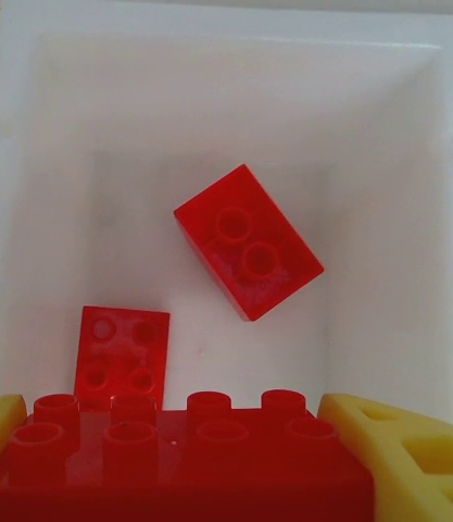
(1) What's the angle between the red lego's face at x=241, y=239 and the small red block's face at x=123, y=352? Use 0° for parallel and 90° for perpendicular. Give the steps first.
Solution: Normal (right, down, forward): [0.08, -0.12, -0.99]
Other normal: [0.20, -0.19, -0.96]
Result: 8 degrees
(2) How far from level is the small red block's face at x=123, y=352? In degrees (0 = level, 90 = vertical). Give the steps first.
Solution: Normal (right, down, forward): [0.20, -0.19, -0.96]
Up: [0.12, -0.13, -0.98]
Result: 6 degrees
